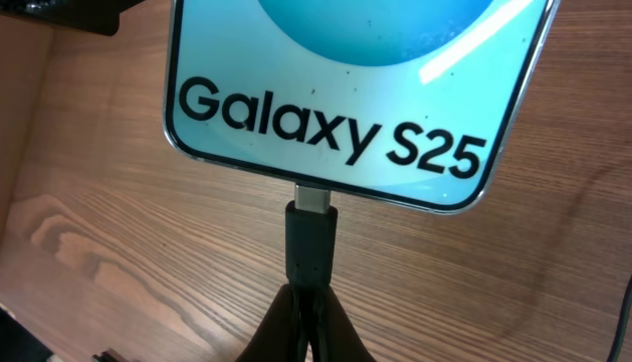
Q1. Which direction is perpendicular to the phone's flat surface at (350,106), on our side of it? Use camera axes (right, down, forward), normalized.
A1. x=-0.13, y=0.24, z=-0.96

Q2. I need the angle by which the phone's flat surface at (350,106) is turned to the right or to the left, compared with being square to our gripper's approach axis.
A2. left by 8 degrees

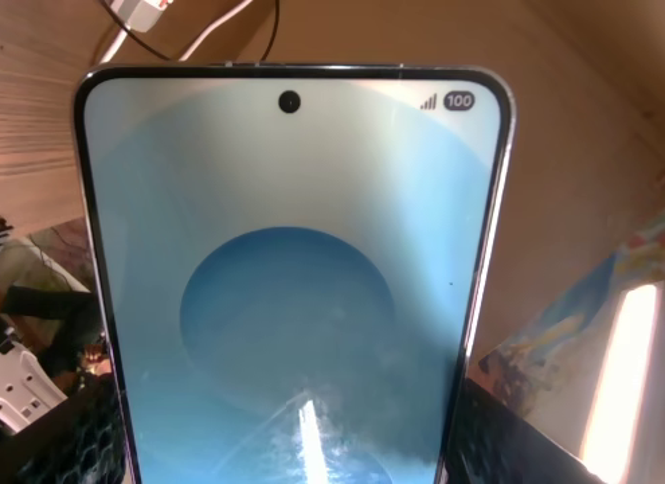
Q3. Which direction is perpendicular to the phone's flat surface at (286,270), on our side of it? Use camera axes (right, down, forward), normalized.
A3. x=0.06, y=0.33, z=-0.94

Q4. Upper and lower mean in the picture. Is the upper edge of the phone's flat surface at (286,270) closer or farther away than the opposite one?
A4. closer

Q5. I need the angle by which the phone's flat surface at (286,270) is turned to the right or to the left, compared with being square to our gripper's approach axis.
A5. left by 2 degrees

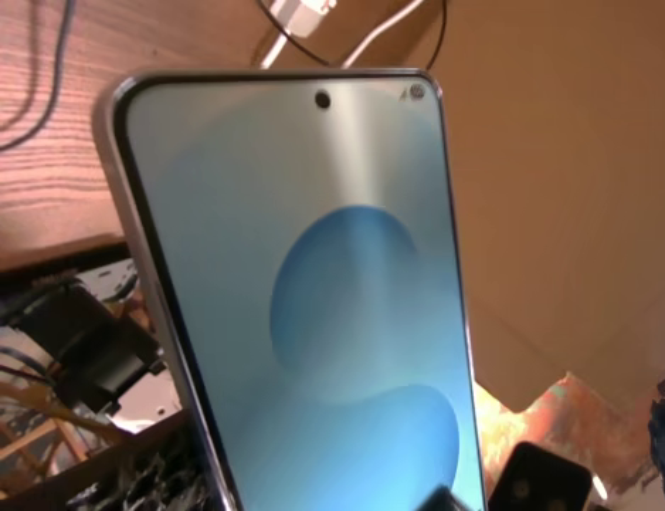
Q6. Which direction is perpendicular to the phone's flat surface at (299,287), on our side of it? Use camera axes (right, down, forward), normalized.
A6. x=0.57, y=0.09, z=-0.81

